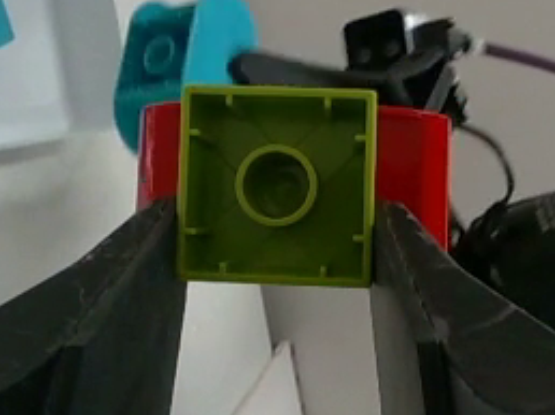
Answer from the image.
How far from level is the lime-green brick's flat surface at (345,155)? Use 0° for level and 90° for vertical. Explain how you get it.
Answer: Normal (right, down, forward): [-0.10, 0.00, -0.99]
Up: [0.96, -0.13, -0.25]
Result: 81°
